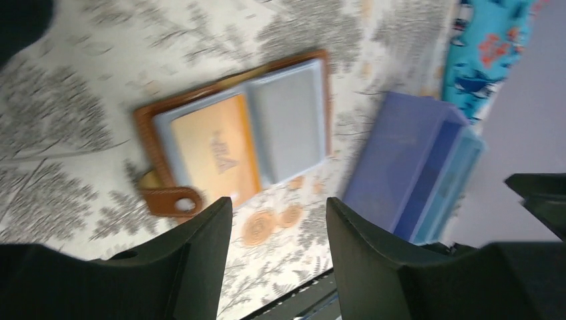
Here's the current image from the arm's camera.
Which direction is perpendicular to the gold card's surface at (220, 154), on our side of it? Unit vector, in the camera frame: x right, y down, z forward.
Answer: (0.65, 0.34, -0.67)
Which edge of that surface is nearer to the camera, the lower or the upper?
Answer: Upper.
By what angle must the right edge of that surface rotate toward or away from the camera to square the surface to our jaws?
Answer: Turn it toward the camera by 41 degrees.
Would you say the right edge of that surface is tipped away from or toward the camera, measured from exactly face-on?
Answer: Away.
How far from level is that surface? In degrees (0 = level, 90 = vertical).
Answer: 1 degree.
